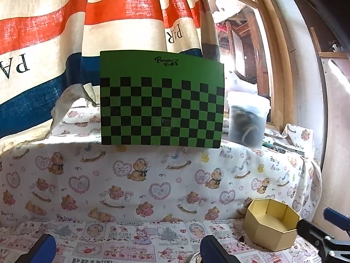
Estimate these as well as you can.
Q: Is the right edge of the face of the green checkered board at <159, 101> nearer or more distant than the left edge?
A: More distant
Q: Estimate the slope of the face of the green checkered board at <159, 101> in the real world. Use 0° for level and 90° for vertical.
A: 87 degrees
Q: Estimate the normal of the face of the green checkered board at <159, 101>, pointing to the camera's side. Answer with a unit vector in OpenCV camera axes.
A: [0.25, 0.15, -0.96]
